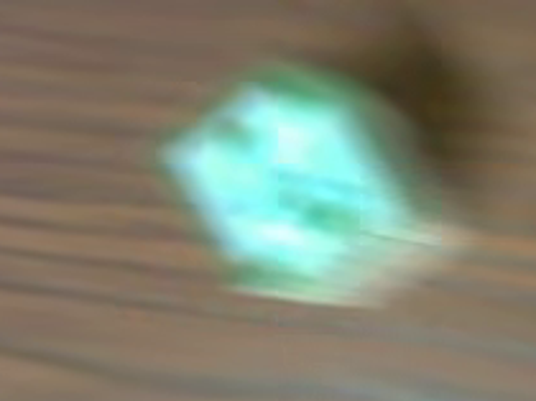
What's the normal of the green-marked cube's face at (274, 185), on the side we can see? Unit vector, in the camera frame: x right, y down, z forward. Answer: [-0.47, -0.06, -0.88]
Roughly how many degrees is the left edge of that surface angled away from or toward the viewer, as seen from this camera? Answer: away from the viewer by 28 deg
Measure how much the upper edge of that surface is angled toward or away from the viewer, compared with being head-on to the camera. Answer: away from the viewer by 5 deg
